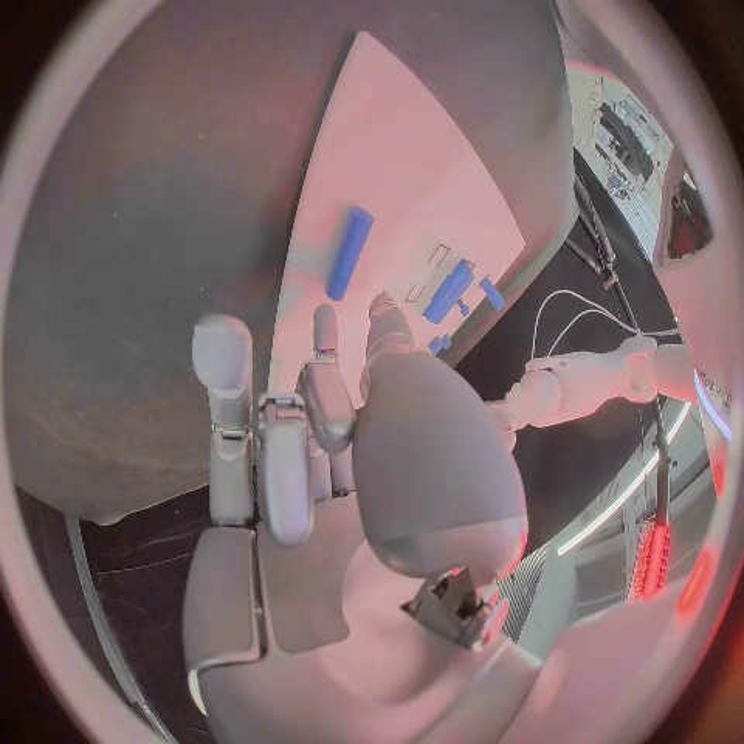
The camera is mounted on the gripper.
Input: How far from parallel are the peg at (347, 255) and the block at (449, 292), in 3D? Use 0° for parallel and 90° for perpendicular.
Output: 5 degrees.
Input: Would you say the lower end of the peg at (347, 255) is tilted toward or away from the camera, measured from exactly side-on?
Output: Away.
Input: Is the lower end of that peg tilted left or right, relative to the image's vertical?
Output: Left.
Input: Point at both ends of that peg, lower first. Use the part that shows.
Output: (332, 299) and (364, 210)
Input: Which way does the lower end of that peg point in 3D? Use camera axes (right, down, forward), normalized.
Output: (-0.44, 0.56, 0.70)
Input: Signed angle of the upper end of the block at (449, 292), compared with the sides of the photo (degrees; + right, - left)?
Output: 38
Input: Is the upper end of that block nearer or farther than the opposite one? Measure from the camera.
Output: Nearer.
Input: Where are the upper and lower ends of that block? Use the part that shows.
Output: (471, 264) and (428, 319)
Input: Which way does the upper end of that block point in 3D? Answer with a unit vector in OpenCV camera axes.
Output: (0.45, -0.48, -0.75)
